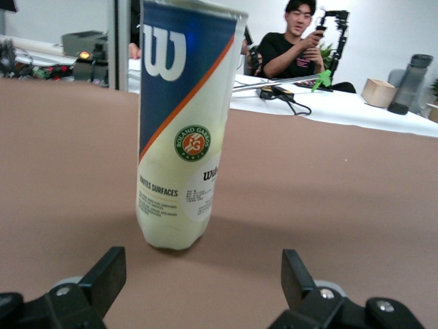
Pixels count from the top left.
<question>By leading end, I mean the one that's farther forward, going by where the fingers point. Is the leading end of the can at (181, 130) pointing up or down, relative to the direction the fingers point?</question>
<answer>Down</answer>
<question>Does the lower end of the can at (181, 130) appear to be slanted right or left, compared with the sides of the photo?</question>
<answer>Left</answer>
